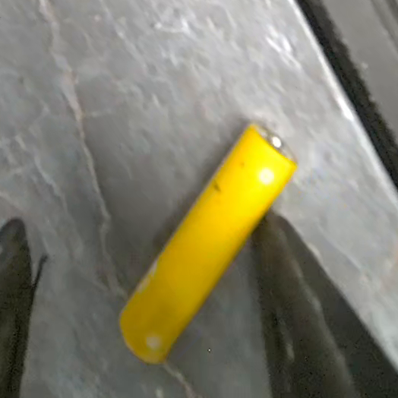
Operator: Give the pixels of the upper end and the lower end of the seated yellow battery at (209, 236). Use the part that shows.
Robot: (277, 137) and (131, 350)
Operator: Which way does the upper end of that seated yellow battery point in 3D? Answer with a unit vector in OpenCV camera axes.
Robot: (0.59, -0.73, -0.34)
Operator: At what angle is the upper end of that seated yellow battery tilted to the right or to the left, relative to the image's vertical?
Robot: 34° right
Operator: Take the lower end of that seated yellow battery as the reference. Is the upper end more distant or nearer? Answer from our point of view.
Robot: Nearer
